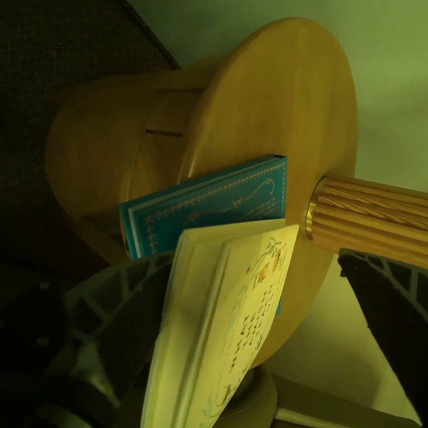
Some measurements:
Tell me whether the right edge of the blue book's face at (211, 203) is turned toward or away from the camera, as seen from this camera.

away

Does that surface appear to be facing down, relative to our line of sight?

yep

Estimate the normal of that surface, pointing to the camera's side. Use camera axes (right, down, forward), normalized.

(0.70, 0.26, -0.67)

